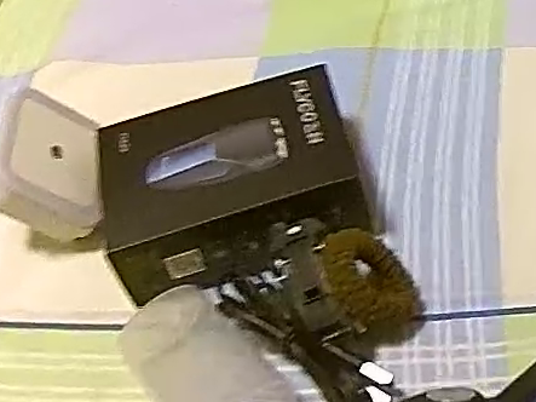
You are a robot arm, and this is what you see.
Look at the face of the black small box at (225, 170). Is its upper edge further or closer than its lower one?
Further
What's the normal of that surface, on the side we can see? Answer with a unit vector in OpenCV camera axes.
[-0.20, -0.61, -0.76]
